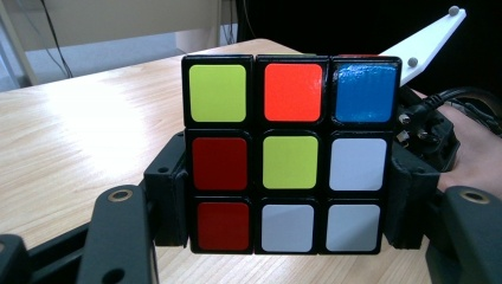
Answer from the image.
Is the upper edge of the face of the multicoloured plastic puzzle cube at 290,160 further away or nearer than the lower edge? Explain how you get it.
Normal (right, down, forward): [-0.08, 0.17, -0.98]
Result: Nearer.
